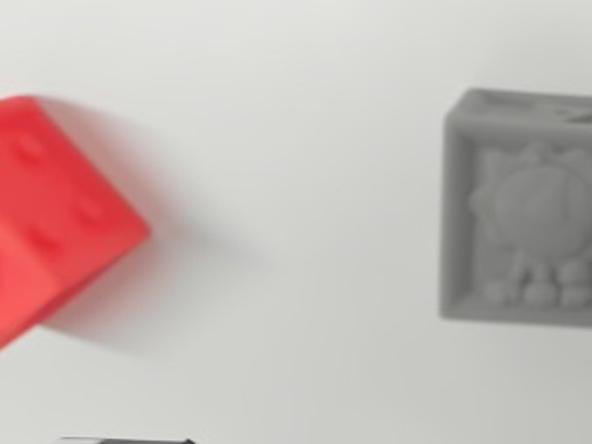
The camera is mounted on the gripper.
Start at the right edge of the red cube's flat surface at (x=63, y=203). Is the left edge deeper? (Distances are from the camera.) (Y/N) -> N
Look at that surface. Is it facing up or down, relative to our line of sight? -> up
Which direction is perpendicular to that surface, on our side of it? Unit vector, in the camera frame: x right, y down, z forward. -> (0.72, -0.58, -0.39)
